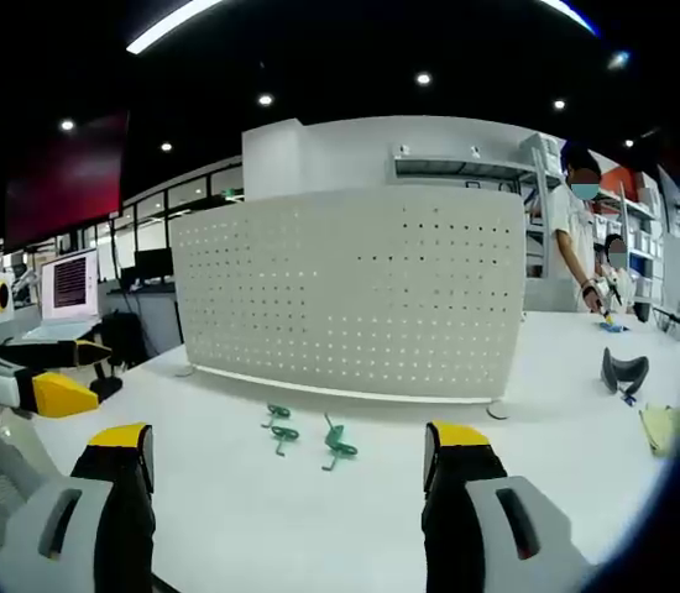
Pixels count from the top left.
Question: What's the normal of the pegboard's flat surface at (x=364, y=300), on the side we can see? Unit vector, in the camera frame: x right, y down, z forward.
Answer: [-0.21, 0.19, -0.96]

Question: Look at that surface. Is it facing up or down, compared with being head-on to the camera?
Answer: down

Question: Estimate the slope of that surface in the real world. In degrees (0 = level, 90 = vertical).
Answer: 90°

